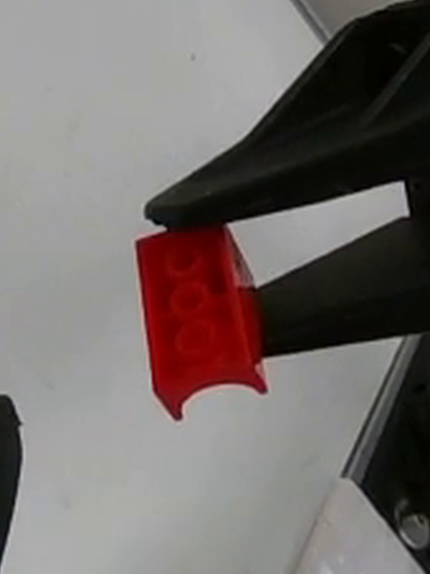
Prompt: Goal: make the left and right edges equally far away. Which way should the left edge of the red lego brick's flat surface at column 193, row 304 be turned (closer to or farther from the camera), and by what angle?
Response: turn it 6° closer to the camera

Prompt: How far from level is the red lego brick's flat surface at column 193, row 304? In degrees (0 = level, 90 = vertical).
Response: 47°

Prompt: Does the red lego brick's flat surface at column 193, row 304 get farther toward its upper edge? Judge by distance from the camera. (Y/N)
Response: Y

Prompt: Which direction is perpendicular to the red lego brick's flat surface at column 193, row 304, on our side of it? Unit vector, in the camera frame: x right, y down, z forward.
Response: (-0.07, -0.50, -0.86)

